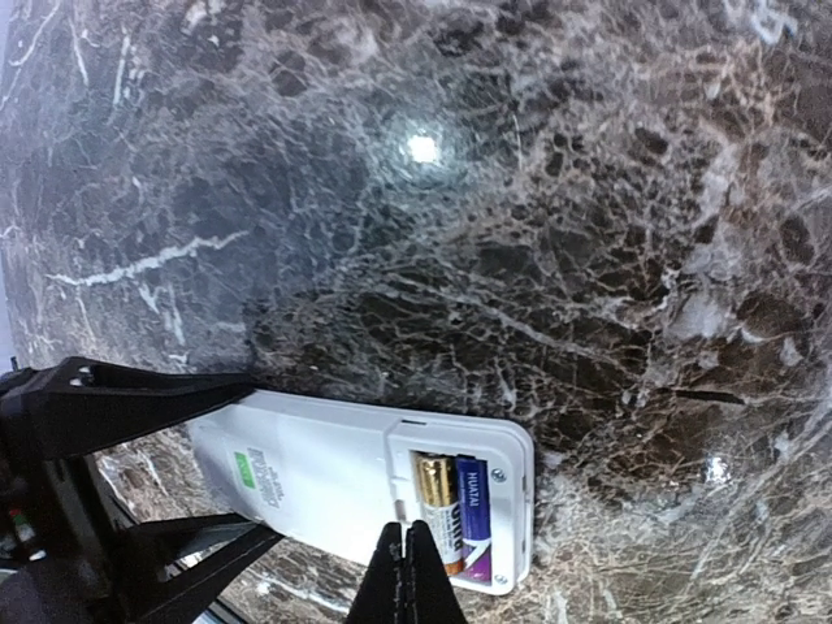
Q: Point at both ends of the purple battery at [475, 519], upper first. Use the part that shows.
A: [470, 455] and [478, 582]
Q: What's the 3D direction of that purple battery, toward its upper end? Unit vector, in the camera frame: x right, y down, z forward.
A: [-0.12, -0.98, -0.18]
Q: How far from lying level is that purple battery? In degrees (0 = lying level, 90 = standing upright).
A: 0 deg
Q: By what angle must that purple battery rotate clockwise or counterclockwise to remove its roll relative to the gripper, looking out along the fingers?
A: turn it clockwise by 7 deg
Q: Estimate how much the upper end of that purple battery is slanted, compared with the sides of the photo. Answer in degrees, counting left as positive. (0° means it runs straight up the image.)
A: 4
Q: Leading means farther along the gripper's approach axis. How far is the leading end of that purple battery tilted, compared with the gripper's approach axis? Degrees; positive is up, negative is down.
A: 75
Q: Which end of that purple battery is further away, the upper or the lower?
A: lower
